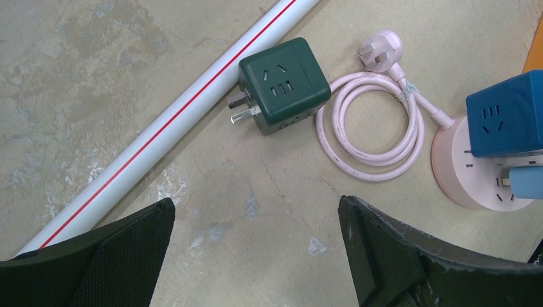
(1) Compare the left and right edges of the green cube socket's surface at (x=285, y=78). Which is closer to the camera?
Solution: The left edge
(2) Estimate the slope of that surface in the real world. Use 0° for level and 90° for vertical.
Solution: 0°
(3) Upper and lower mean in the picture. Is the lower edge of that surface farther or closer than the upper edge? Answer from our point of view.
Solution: Closer
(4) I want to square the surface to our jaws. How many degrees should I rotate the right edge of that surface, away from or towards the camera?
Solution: Turn it 6° towards the camera
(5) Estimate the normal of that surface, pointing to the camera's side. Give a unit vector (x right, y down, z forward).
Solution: (0.11, -0.12, -0.99)
